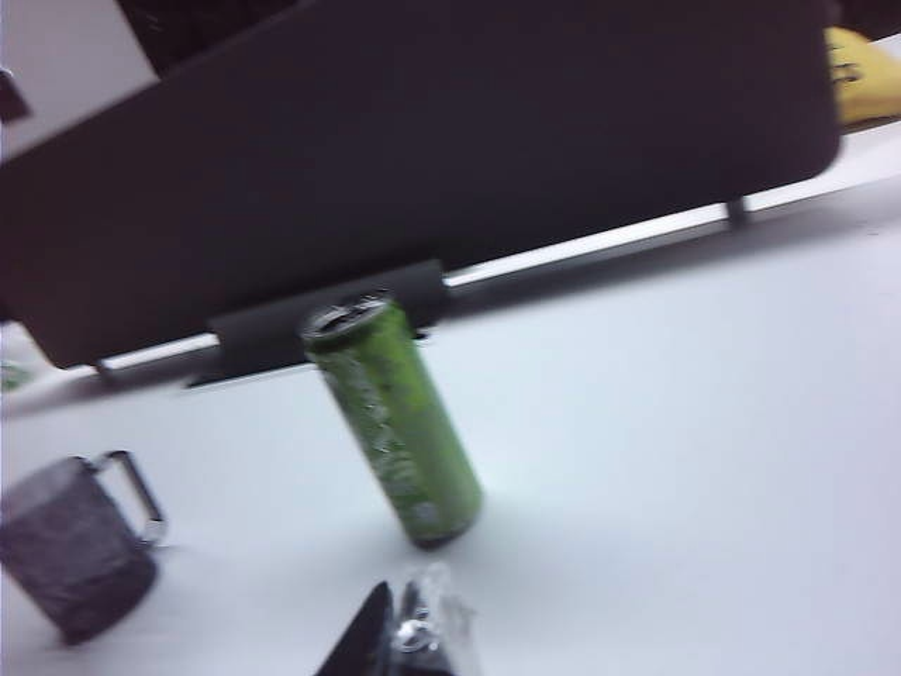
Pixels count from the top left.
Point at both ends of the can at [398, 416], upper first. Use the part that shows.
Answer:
[344, 299] and [453, 537]
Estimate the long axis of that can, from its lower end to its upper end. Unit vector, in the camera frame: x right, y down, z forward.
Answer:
[-0.34, -0.86, -0.39]
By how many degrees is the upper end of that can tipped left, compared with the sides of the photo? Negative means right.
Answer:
25
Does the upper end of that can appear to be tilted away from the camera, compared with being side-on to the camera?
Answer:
No
